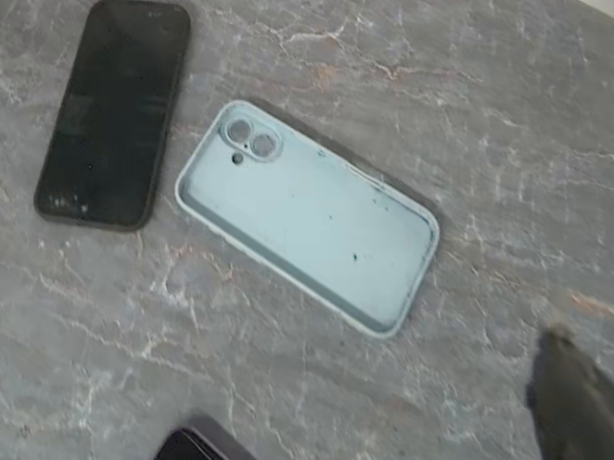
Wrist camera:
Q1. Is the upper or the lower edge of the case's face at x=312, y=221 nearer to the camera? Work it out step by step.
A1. Normal (right, down, forward): [0.01, -0.24, -0.97]
Result: Lower

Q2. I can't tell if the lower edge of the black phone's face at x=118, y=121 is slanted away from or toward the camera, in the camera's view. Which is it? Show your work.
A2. Normal (right, down, forward): [0.01, -0.24, -0.97]
Result: Toward

